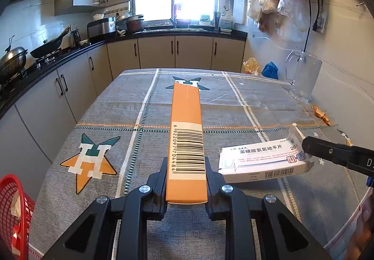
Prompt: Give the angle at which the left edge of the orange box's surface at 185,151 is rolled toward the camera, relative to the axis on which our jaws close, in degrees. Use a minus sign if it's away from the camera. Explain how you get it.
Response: Normal (right, down, forward): [0.15, -0.56, -0.82]
Line between the fingertips: [1.00, 0.01, 0.02]
Result: 8

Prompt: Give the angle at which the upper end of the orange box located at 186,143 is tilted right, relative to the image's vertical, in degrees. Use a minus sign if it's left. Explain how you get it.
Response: Ends: upper 185,82; lower 186,204
Result: -1

